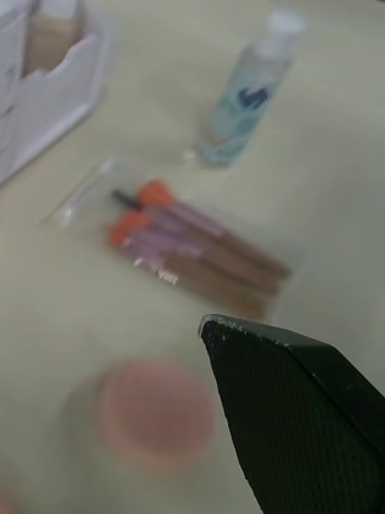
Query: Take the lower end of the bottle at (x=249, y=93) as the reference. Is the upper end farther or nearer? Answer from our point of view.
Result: nearer
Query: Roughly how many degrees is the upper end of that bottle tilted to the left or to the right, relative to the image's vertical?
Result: 28 deg to the right
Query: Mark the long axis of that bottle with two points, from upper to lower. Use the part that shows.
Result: (x=293, y=11) and (x=212, y=164)
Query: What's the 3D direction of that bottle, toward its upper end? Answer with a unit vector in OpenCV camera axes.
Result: x=0.39, y=-0.71, z=-0.59
